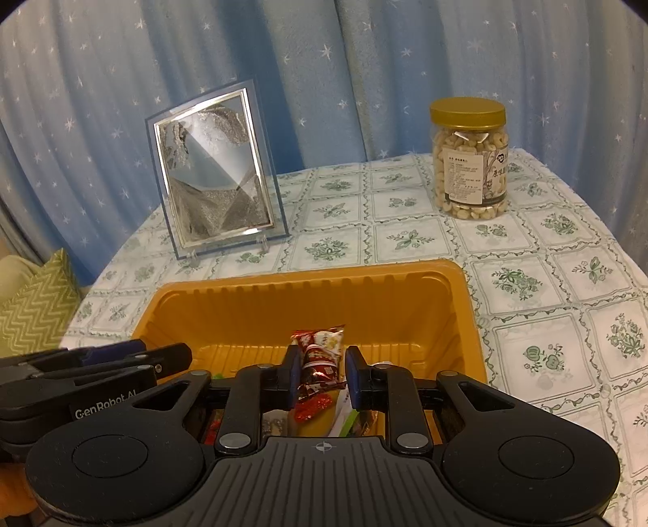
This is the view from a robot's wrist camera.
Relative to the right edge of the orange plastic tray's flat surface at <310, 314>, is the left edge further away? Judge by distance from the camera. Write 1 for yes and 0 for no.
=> 1
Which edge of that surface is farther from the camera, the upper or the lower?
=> Lower.
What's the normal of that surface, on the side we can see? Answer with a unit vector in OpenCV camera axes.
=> x=-0.18, y=0.48, z=-0.86
